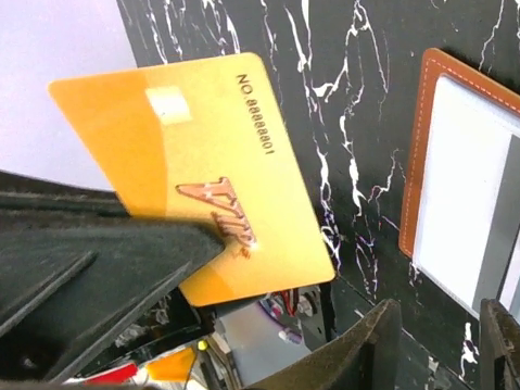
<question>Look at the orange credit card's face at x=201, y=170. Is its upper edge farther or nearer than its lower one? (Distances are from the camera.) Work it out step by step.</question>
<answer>Normal (right, down, forward): x=-0.13, y=0.53, z=-0.84
Result: nearer</answer>
